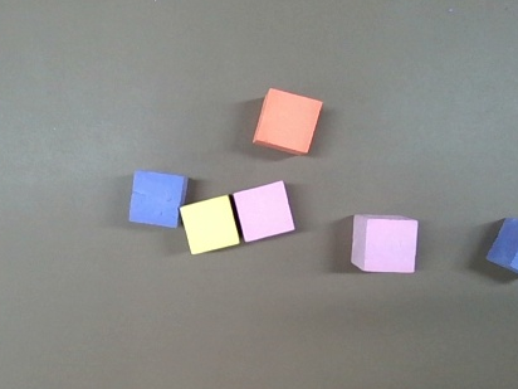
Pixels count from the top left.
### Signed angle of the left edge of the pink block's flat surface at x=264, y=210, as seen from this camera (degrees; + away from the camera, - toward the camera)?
-4

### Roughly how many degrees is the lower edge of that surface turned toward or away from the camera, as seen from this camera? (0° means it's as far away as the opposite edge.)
Away by 3°.

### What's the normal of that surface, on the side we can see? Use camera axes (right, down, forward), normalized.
x=0.06, y=0.02, z=-1.00

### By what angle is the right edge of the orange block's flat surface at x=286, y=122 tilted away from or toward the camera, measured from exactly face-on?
Away by 7°.

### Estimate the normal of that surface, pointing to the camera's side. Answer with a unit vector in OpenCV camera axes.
x=0.07, y=0.03, z=-1.00

